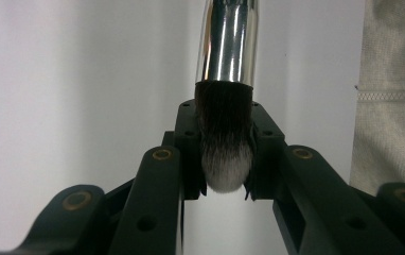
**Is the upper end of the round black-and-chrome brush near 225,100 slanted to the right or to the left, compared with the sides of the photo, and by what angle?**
right by 2°

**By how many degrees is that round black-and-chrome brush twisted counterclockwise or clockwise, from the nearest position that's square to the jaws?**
CW by 2°

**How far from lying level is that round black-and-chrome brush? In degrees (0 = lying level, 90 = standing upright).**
3°

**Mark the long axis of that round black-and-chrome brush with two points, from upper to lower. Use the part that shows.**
229,0 and 221,192

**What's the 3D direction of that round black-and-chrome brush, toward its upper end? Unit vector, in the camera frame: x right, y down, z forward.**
(0.04, -1.00, -0.05)

